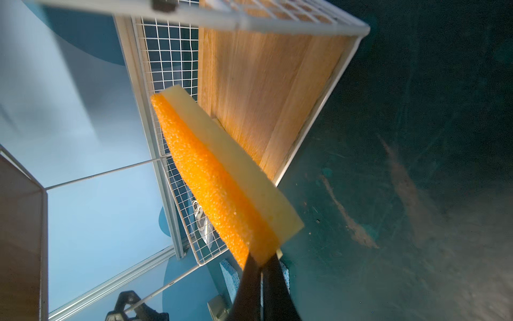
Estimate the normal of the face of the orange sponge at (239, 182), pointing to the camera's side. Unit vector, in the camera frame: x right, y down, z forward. x=0.03, y=-0.48, z=-0.88
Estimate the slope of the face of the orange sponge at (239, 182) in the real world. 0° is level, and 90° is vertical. 74 degrees.
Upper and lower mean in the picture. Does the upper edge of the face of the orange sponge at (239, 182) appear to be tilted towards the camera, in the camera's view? No.
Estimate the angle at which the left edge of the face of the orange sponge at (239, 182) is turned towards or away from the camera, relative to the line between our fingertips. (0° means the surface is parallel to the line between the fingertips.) 2 degrees towards the camera.
